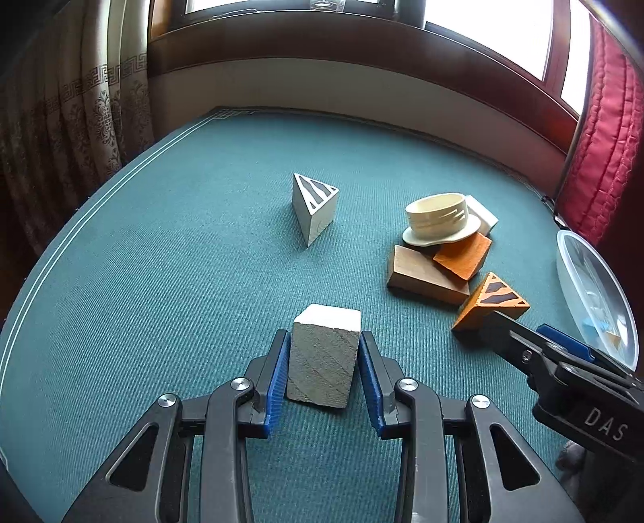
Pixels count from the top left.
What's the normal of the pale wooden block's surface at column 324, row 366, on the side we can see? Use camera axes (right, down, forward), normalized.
(-0.16, 0.03, -0.99)
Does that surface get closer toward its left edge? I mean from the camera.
no
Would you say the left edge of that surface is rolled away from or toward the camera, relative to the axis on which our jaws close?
away from the camera
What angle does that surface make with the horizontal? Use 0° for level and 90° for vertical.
46 degrees
